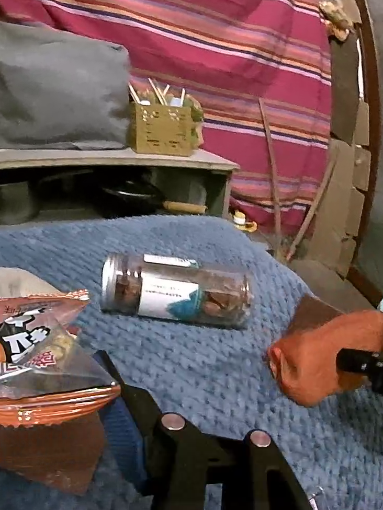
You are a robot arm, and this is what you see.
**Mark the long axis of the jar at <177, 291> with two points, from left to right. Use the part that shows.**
<101, 279> and <251, 304>

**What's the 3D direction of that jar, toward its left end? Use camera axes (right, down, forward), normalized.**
(-0.97, -0.15, -0.20)

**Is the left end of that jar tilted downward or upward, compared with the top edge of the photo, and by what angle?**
10° up.

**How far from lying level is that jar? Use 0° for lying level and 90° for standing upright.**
1°.

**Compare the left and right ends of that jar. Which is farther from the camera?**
Right.

